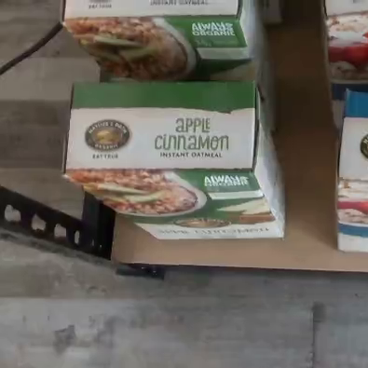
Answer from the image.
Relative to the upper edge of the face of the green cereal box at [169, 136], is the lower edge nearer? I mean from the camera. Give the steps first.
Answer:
Normal (right, down, forward): [-0.25, -0.32, -0.92]
Result: Yes.
